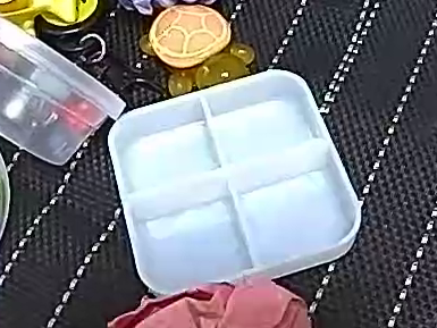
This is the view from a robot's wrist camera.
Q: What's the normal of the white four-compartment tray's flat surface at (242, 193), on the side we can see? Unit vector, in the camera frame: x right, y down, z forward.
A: [-0.18, -0.49, -0.85]
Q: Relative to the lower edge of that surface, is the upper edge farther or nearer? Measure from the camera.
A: Farther
